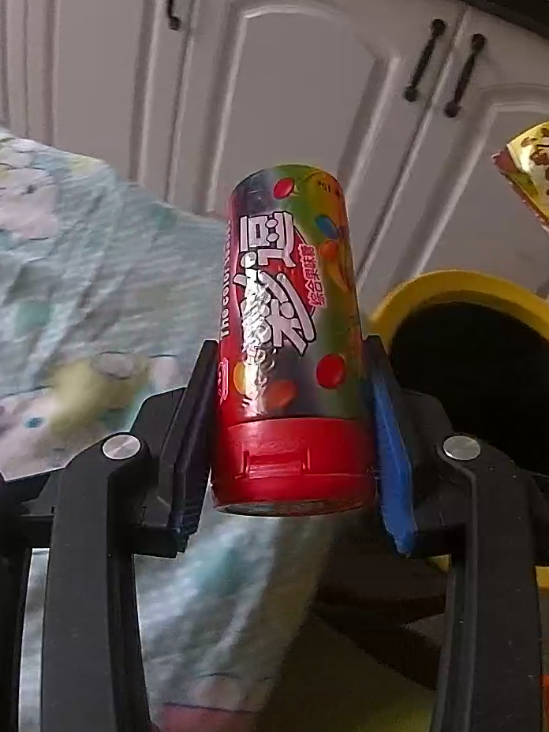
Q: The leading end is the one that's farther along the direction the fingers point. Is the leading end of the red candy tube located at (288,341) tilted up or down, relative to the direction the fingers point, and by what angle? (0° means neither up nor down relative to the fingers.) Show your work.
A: Ends: upper (287,164); lower (288,517)
Axis, lower to upper (right, down, forward): [0.01, -0.91, 0.42]
Fingers: [0.01, -0.50, 0.87]
Result: up by 35 degrees
